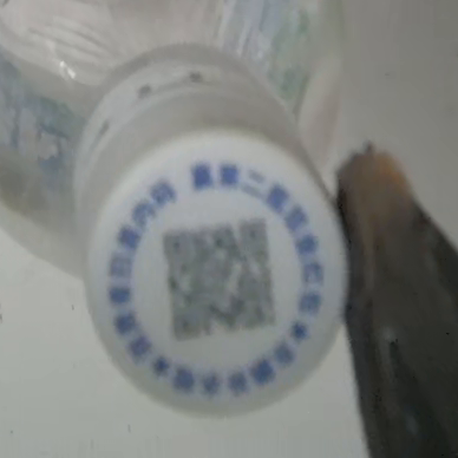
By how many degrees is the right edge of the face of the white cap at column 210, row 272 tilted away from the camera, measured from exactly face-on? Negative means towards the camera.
11
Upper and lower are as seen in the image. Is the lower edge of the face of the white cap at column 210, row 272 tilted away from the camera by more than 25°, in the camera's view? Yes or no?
Yes.
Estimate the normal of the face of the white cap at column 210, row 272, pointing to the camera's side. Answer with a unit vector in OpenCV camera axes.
(0.17, 0.57, -0.81)
